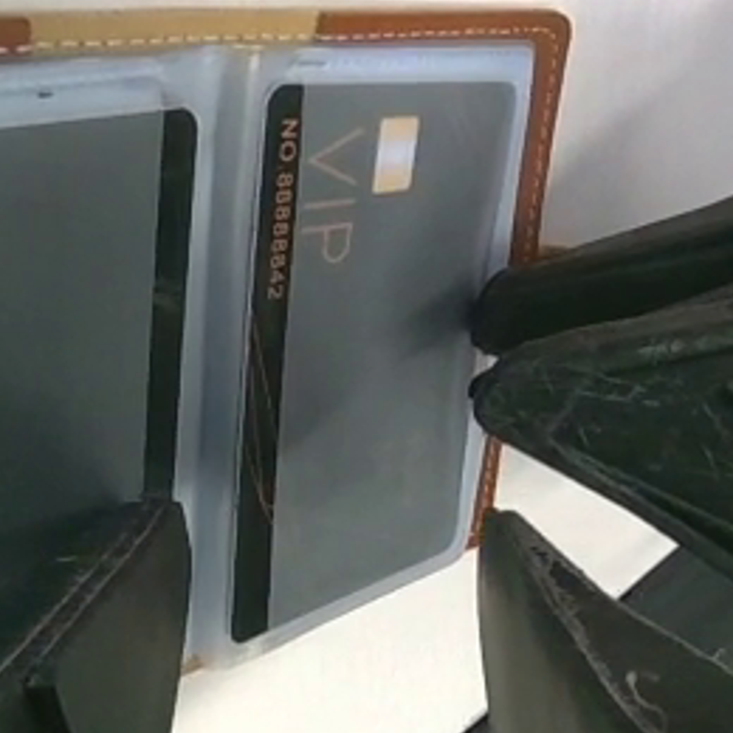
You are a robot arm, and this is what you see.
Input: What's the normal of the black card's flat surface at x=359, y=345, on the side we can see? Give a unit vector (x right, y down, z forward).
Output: (0.71, 0.34, -0.61)
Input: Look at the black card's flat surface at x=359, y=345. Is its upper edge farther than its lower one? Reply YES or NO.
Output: NO
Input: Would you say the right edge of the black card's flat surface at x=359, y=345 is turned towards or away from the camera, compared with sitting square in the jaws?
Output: away
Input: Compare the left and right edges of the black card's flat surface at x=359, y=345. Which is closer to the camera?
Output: left
